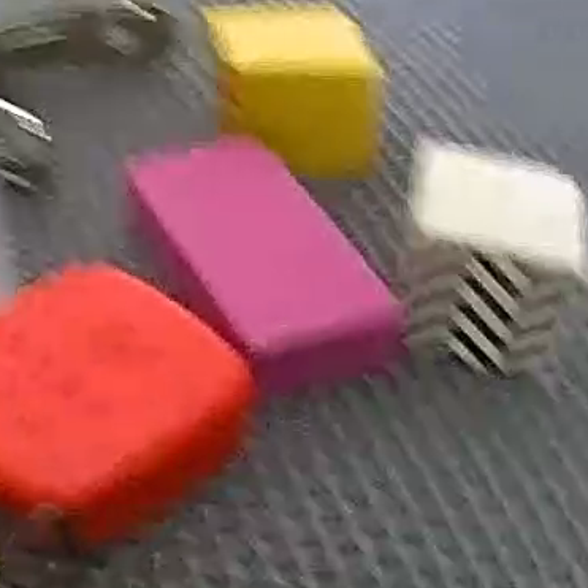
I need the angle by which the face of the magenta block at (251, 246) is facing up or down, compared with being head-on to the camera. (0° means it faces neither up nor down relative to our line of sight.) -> 50 degrees up
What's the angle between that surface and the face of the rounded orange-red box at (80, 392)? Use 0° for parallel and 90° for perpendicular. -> 2 degrees
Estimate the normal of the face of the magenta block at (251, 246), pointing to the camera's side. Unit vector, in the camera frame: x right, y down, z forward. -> (0.07, -0.73, -0.68)
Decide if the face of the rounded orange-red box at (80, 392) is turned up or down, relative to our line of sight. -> Up
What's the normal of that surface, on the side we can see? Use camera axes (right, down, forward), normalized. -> (0.09, -0.71, -0.70)
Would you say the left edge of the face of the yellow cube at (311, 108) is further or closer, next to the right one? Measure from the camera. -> Closer
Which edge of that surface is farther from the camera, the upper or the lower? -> The lower edge
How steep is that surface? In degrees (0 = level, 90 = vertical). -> 78 degrees
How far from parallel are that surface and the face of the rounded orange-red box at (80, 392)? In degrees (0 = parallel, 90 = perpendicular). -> 76 degrees
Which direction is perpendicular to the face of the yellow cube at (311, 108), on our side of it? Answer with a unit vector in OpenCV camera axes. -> (0.15, 0.51, -0.85)
